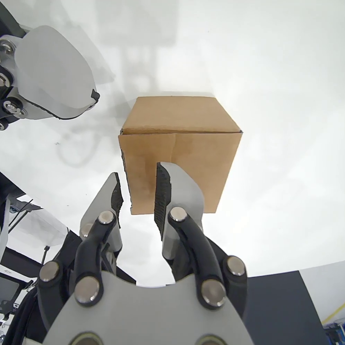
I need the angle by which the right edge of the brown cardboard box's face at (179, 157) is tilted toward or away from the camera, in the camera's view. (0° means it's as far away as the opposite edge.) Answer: away from the camera by 6°
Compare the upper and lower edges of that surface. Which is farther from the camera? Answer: the lower edge
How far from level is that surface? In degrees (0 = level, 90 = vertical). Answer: 4°
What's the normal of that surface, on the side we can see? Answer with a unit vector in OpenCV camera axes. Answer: [0.05, 0.56, -0.83]
